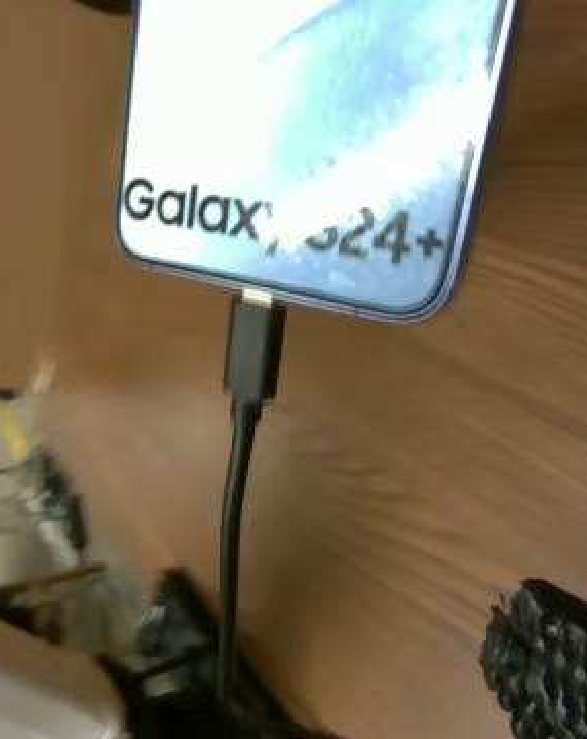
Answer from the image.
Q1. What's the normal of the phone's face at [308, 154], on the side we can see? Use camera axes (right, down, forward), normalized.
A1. [-0.41, 0.08, -0.91]

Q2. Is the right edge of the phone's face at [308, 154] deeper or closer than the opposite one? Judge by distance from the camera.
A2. closer

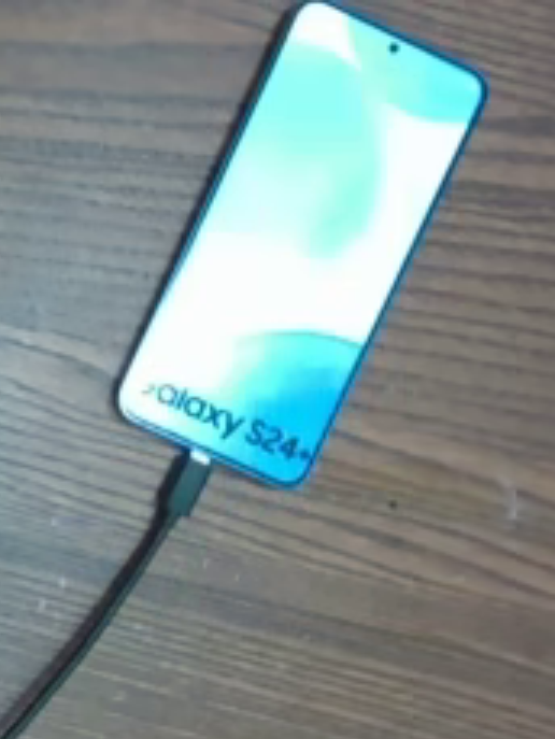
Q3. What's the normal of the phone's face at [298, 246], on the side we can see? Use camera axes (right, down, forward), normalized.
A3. [0.43, -0.08, -0.90]

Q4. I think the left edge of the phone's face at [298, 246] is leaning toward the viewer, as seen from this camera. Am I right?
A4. yep

